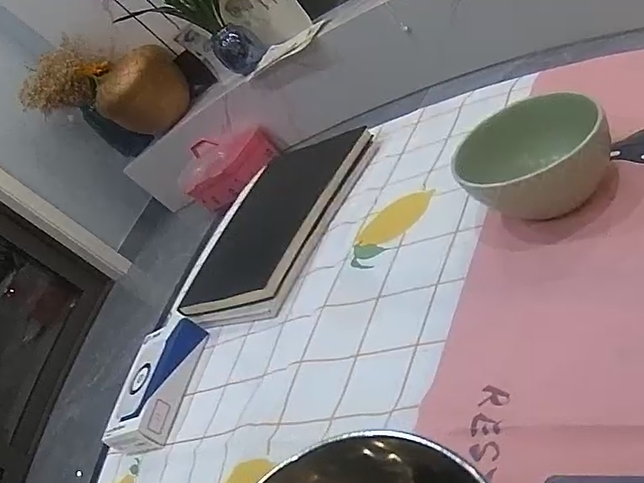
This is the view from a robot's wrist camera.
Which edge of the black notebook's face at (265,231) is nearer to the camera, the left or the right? Right
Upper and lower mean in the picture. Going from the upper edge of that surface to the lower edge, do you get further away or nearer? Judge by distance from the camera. Nearer
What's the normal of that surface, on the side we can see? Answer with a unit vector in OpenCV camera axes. x=-0.60, y=-0.64, z=-0.48
